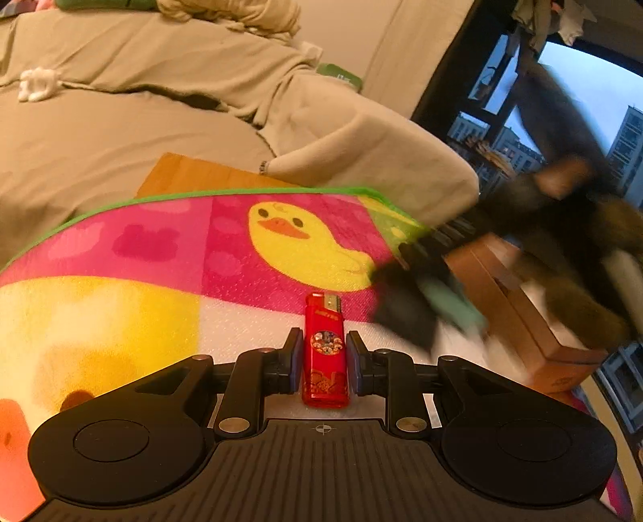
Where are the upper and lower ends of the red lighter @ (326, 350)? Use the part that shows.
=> (325, 292) and (326, 408)
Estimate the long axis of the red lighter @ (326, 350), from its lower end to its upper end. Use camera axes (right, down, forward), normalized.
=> (0.00, -0.61, 0.79)
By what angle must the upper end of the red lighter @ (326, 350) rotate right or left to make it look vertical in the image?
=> Turn it 1° right.
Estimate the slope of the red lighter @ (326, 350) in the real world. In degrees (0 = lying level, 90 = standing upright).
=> 3°.
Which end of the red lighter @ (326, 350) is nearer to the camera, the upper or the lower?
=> The lower end.
